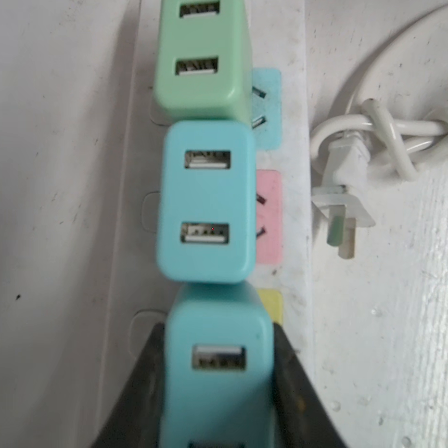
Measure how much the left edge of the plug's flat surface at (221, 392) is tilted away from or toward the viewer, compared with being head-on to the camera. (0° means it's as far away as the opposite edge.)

2 deg toward

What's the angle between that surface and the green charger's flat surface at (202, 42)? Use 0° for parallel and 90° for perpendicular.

10 deg

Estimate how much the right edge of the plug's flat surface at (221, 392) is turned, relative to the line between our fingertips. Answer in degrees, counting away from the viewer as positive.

0

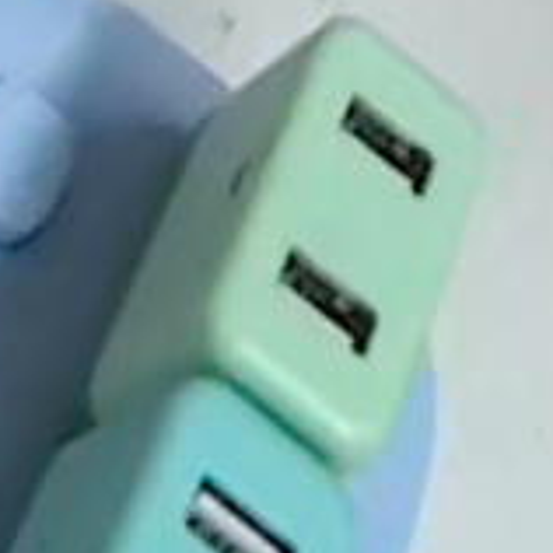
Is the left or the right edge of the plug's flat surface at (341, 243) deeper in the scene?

right

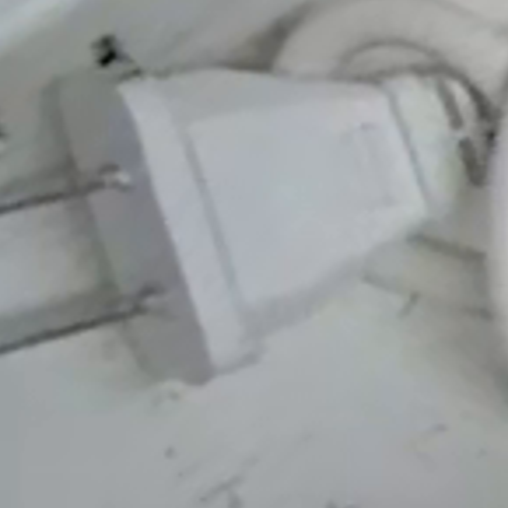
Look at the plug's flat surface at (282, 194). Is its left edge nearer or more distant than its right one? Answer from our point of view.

nearer

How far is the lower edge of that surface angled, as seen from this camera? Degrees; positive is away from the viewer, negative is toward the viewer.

-3

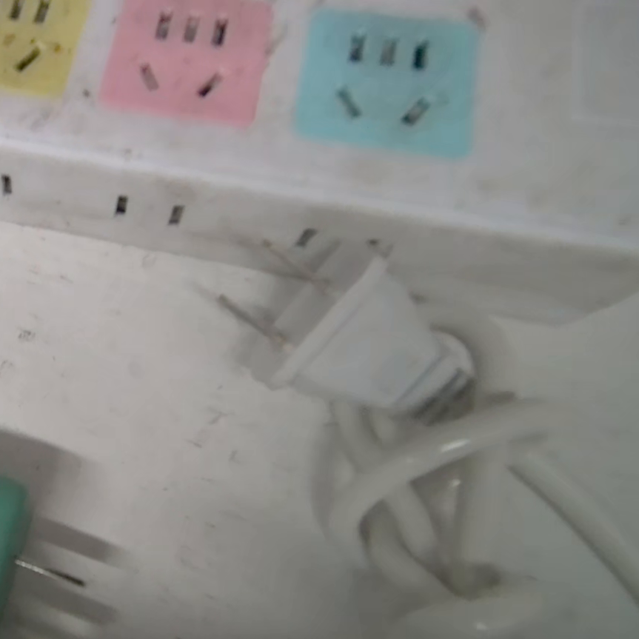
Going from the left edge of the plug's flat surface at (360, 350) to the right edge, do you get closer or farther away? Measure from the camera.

farther away

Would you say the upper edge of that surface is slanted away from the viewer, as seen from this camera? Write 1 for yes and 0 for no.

0

